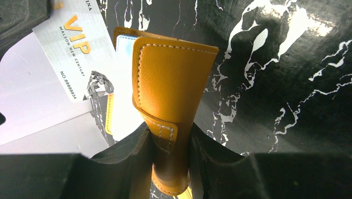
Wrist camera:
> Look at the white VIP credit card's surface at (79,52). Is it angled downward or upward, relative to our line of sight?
down
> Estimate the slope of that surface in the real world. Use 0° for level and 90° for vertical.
51°
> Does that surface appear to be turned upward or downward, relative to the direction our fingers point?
up
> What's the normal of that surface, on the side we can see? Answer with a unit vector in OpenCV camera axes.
x=0.00, y=0.44, z=-0.90
